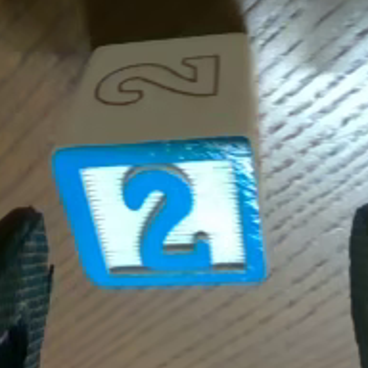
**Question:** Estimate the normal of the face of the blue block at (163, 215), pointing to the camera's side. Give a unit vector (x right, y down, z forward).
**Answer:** x=-0.12, y=0.61, z=-0.79

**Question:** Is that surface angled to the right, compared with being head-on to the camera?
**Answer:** No.

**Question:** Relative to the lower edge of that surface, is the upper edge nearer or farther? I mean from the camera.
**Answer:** Nearer.

